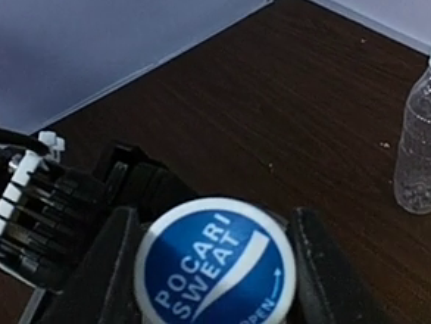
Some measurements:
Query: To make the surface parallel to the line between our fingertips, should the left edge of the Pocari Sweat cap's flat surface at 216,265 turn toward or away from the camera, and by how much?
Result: Turn it 2° toward the camera.
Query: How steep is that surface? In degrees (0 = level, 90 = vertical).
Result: 25°.
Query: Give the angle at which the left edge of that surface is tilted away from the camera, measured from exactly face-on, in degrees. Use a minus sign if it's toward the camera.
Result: 2
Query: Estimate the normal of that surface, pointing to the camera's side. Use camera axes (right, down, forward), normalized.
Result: [-0.04, -0.28, -0.96]
